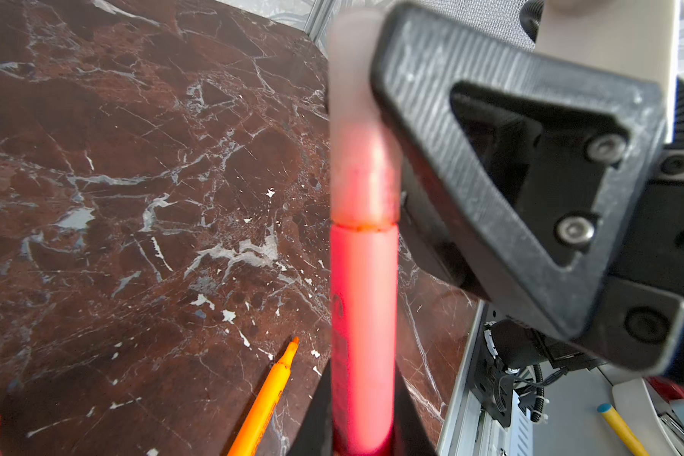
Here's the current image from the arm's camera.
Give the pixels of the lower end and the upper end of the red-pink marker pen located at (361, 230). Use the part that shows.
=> (371, 455) and (352, 9)
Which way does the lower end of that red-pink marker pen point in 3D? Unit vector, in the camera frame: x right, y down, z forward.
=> x=0.06, y=0.98, z=0.18
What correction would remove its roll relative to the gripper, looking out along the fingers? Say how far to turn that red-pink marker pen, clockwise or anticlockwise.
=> Turn it clockwise by 2 degrees
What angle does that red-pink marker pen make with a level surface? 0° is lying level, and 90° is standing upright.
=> 39 degrees
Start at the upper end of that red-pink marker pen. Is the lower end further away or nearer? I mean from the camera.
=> Further away
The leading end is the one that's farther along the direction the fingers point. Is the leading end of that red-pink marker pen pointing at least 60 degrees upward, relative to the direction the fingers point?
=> Yep
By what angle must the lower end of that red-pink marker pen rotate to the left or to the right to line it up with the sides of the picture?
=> Turn it left by 2 degrees
